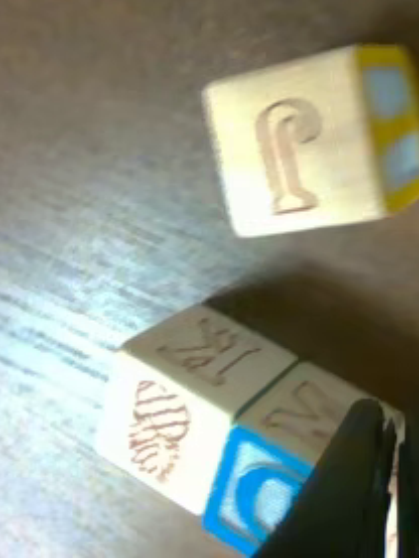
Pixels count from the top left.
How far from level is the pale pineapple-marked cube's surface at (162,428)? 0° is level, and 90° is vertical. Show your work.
Normal (right, down, forward): [-0.59, 0.21, -0.78]
Up: [-0.57, 0.29, -0.77]
Result: 5°
